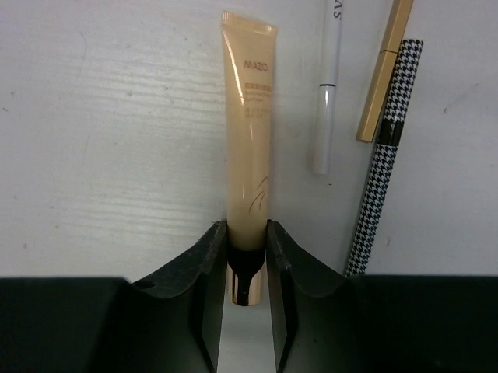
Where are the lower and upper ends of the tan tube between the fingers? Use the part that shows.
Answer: 246,250 and 249,11
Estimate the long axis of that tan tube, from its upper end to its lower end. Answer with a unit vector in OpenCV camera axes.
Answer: x=-0.01, y=0.99, z=0.12
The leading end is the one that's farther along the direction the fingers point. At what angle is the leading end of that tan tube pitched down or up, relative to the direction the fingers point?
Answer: up by 48°
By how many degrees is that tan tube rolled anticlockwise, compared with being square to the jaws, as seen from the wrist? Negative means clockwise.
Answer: -2
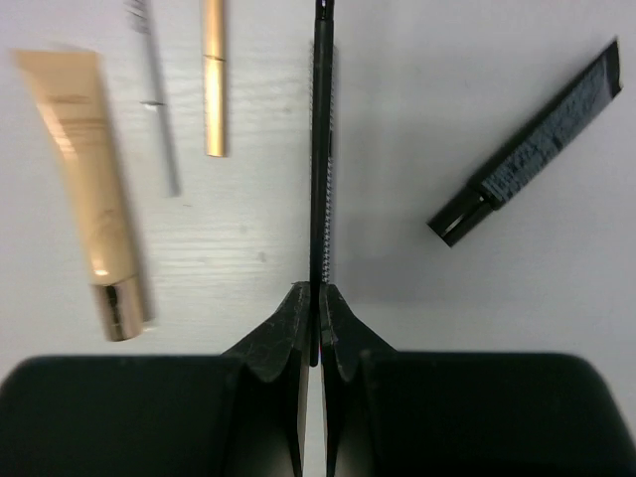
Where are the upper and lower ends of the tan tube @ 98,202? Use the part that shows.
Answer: 60,49 and 133,337
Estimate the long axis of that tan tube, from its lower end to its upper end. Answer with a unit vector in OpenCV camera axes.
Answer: x=-0.12, y=-0.96, z=-0.24
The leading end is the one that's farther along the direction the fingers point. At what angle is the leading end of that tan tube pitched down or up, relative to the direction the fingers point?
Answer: up by 55°
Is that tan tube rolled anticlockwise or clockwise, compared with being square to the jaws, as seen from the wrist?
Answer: anticlockwise
